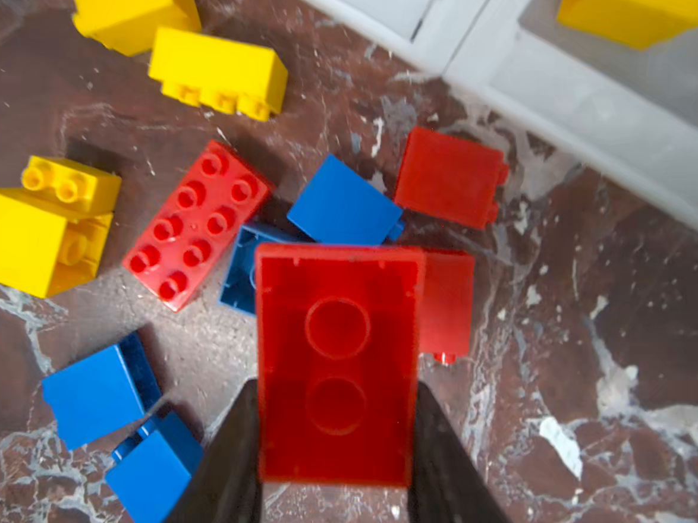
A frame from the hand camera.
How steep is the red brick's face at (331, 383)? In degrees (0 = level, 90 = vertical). 9°
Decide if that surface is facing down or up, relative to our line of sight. down
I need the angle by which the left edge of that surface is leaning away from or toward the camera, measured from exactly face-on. toward by 1°
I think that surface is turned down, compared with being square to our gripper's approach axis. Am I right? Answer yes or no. no
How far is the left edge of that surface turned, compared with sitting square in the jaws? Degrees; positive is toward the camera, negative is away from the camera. 0
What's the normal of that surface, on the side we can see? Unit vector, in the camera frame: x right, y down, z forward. (0.05, 0.31, -0.95)
